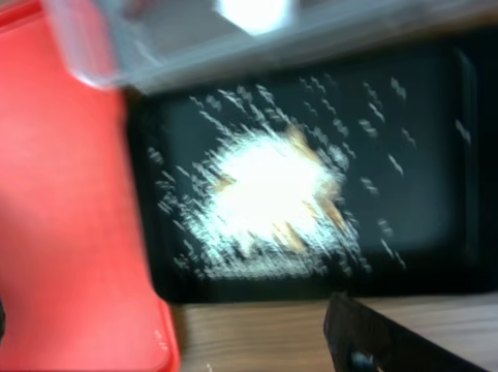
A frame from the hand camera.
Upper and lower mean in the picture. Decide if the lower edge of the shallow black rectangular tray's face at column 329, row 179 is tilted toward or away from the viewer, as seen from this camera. away from the viewer
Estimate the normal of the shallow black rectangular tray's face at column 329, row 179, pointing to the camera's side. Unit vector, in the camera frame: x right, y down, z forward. (-0.03, 0.20, -0.98)
